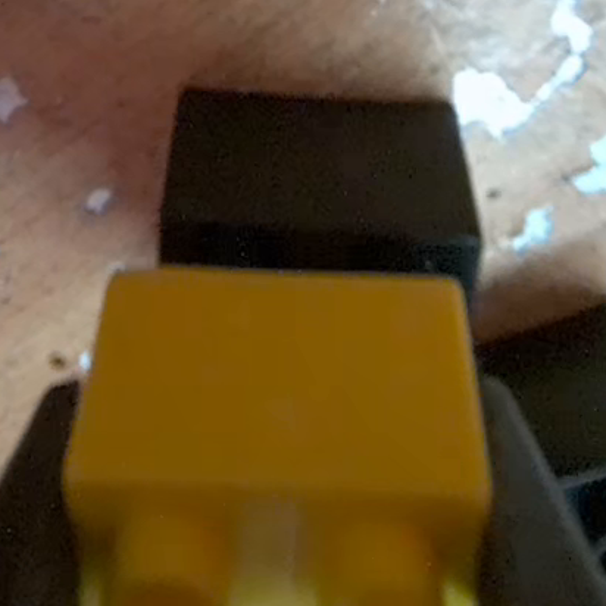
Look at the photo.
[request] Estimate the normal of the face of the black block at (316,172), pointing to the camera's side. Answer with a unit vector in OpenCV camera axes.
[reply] [0.07, -0.59, -0.81]
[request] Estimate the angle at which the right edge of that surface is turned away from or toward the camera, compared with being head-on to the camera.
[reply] 6° away from the camera.
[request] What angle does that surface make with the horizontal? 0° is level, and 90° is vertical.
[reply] 84°.
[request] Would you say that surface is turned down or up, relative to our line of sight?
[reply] Up.
